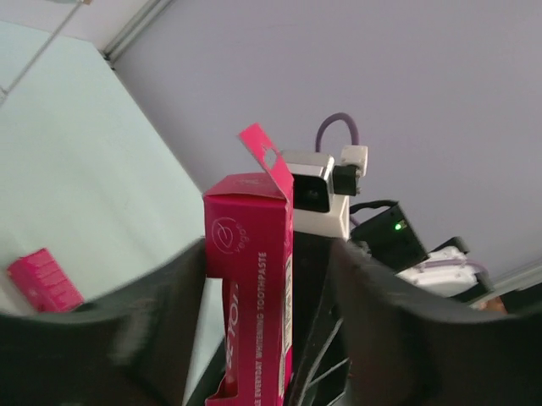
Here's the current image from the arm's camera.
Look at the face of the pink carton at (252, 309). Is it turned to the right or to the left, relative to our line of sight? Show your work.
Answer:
Normal (right, down, forward): [-0.07, 0.23, -0.97]
Result: Left.
